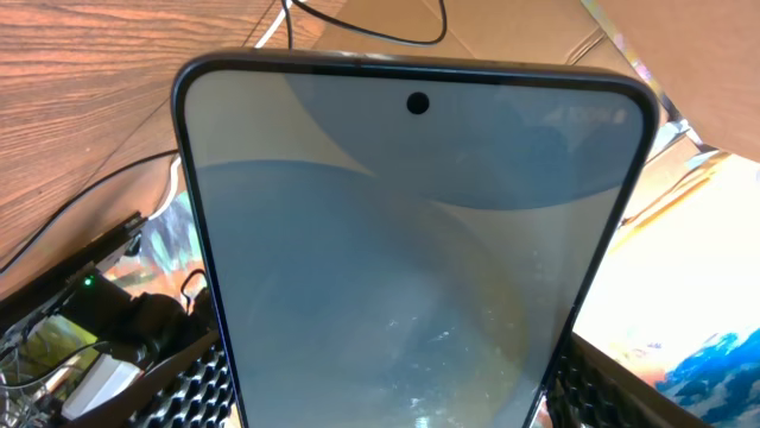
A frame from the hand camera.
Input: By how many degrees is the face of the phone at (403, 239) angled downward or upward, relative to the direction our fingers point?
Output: 2 degrees down
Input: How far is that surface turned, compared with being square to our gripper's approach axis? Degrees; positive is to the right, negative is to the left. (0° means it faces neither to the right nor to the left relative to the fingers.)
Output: -1
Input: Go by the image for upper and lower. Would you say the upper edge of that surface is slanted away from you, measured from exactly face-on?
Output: No
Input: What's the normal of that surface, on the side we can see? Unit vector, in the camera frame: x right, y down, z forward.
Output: x=-0.02, y=0.46, z=-0.89
